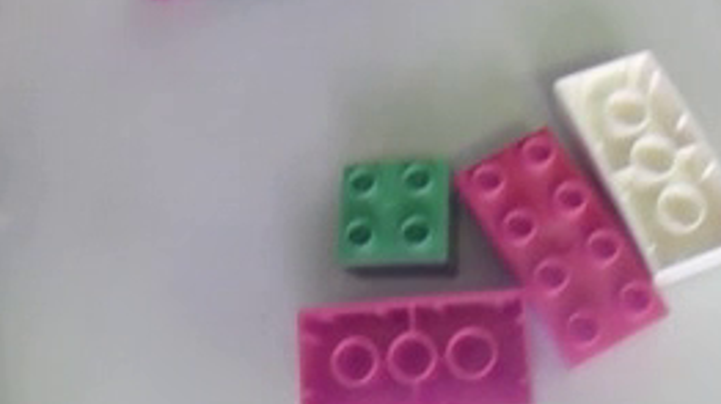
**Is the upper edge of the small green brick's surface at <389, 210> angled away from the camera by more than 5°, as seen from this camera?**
yes

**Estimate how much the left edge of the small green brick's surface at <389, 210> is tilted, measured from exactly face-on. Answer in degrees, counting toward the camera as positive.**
-16

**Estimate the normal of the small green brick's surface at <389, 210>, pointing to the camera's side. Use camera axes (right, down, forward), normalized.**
[-0.31, -0.35, -0.88]

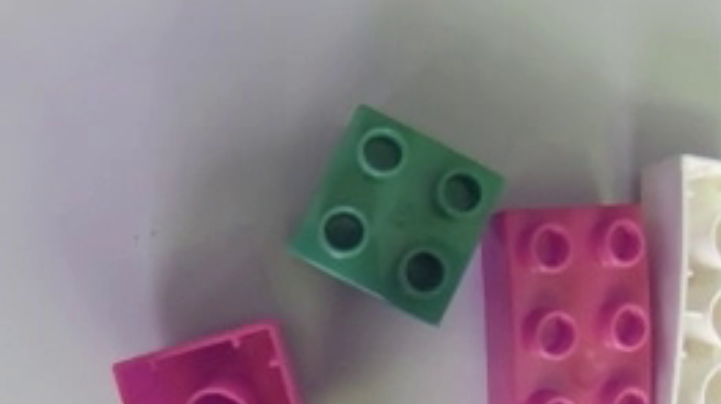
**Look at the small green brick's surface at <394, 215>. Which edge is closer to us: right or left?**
the left edge

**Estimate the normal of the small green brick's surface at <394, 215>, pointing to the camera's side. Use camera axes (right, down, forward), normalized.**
[0.10, -0.18, -0.98]

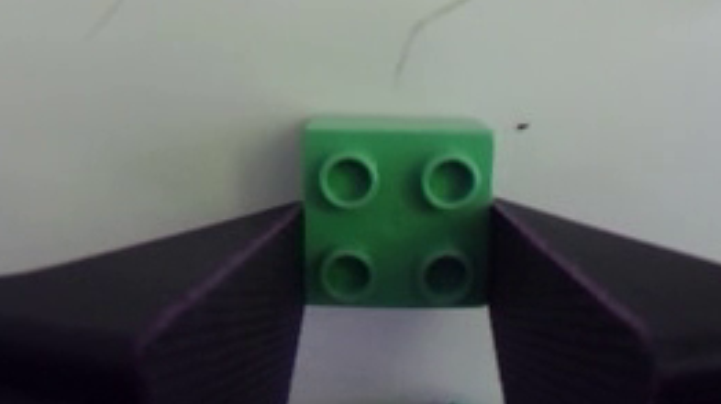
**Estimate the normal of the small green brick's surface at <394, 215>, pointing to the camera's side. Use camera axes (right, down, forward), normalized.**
[-0.03, 0.30, -0.95]

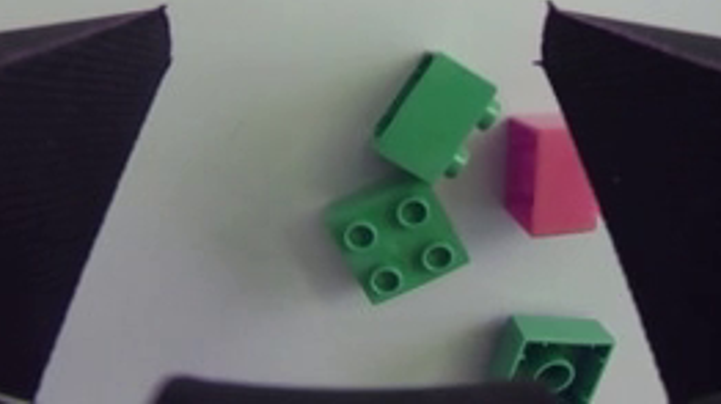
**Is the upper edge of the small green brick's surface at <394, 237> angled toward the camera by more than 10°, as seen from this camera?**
yes

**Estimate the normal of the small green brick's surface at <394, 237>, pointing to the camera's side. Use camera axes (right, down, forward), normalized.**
[0.02, 0.26, -0.97]

